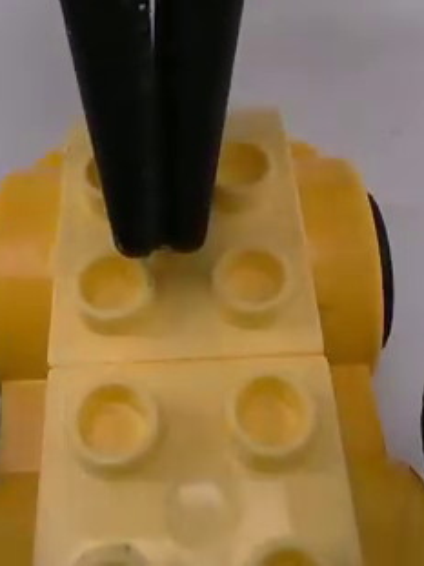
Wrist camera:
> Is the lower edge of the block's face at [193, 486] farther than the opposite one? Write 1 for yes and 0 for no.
0
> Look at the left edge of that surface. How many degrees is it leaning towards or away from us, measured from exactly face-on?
1° away.
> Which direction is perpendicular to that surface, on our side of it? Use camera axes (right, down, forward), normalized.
x=0.01, y=-0.39, z=-0.92
